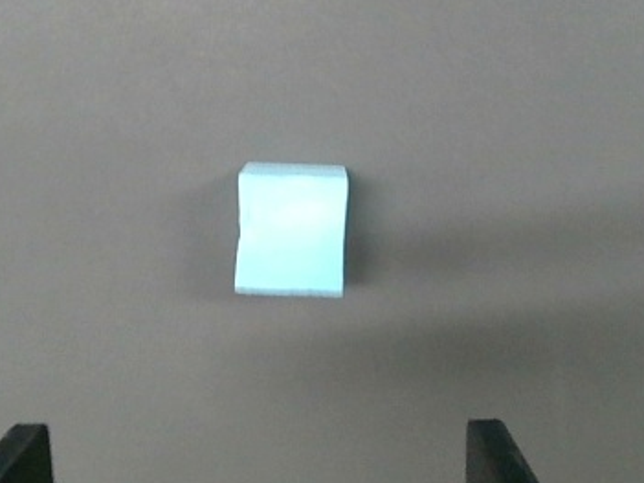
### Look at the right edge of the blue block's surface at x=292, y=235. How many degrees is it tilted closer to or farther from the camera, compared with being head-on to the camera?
2° farther from the camera.

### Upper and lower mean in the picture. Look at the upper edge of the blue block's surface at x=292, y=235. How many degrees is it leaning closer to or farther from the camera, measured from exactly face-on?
5° farther from the camera.

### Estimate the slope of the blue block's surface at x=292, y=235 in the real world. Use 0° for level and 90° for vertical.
17°.

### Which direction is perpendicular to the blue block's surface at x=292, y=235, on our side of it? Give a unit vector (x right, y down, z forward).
[0.07, -0.08, -0.99]

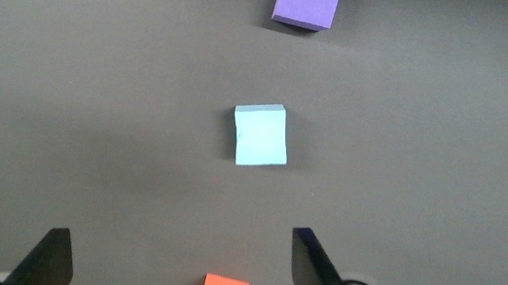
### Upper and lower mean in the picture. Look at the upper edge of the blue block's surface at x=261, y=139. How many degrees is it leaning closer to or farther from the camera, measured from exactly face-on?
5° closer to the camera.

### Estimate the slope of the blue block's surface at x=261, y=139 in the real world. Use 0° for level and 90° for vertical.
7°.

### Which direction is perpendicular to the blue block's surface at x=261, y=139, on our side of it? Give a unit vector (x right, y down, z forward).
[-0.01, 0.10, -0.99]

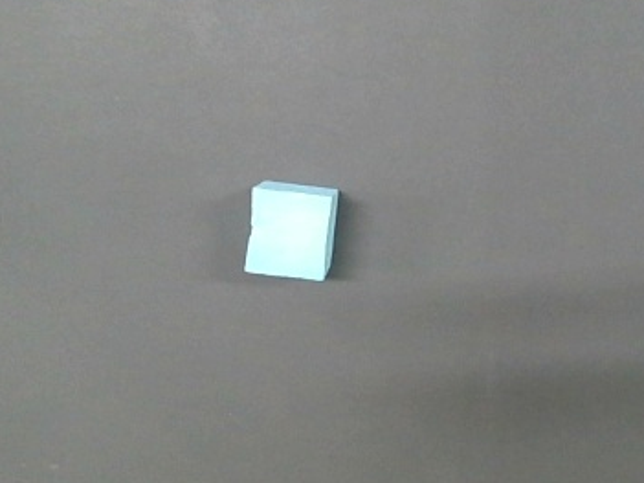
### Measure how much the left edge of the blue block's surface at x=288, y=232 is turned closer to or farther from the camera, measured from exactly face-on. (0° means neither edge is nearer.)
5° farther from the camera.

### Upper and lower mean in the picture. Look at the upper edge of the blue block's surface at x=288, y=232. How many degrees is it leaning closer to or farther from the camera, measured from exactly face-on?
6° closer to the camera.

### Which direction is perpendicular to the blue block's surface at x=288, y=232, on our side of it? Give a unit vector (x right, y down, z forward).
[-0.05, 0.12, -0.99]

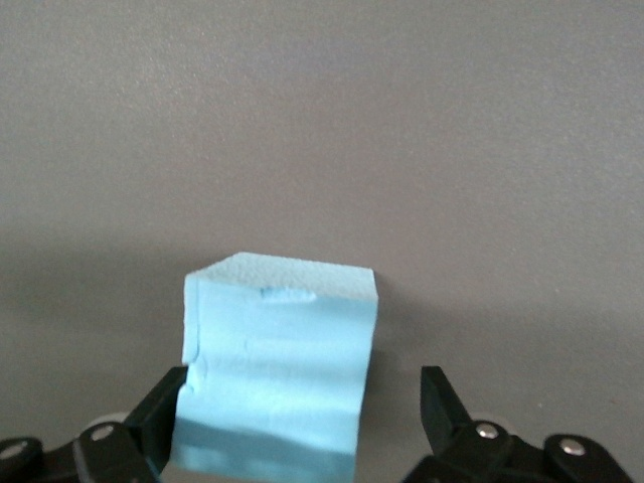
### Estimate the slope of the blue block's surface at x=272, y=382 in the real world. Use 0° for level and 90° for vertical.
4°.

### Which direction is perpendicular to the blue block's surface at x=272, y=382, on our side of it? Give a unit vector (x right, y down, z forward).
[-0.05, 0.03, -1.00]

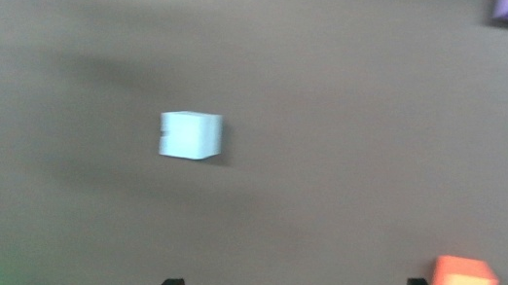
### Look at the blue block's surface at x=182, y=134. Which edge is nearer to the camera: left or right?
The right edge.

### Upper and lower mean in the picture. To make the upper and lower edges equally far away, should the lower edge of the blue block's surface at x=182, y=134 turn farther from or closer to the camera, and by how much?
Turn it 5° closer to the camera.

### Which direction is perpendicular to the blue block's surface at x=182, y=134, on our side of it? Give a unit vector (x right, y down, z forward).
[-0.29, 0.09, -0.95]

